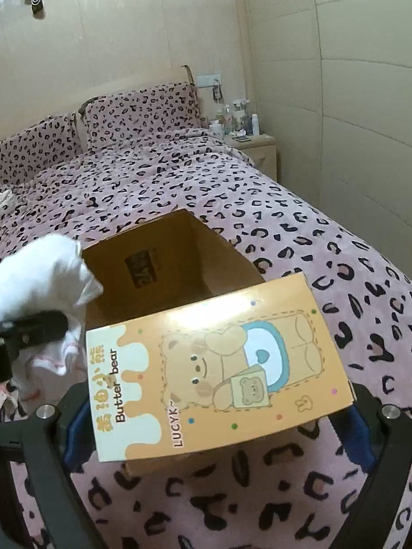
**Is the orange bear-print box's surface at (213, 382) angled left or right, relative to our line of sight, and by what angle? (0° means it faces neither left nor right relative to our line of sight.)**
left by 7°

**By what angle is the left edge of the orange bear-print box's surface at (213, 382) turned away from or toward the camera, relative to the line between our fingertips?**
away by 6°

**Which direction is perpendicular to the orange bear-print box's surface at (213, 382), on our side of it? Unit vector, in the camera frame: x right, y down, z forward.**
[-0.14, -0.48, -0.87]

